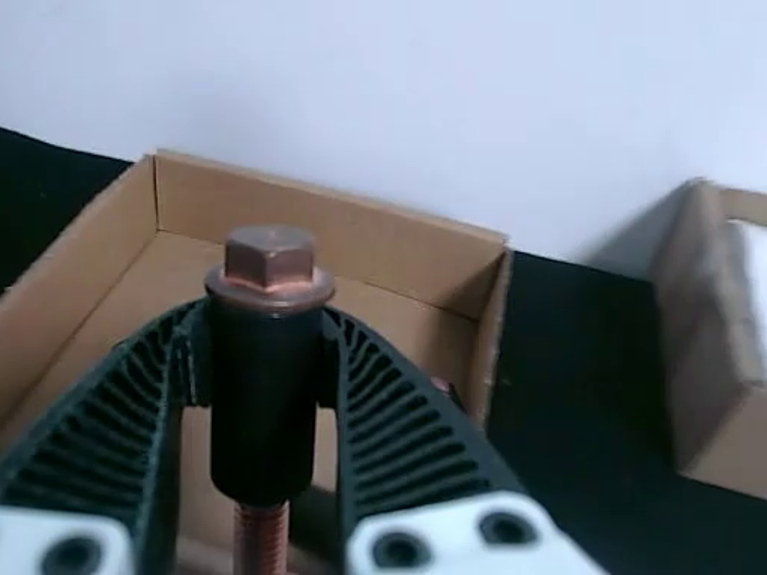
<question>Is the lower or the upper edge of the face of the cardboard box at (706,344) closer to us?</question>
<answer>The lower edge</answer>
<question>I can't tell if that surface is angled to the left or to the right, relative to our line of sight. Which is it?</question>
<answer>To the left</answer>
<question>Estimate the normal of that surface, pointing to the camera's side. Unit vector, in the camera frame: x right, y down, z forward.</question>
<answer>x=-0.97, y=-0.23, z=0.06</answer>
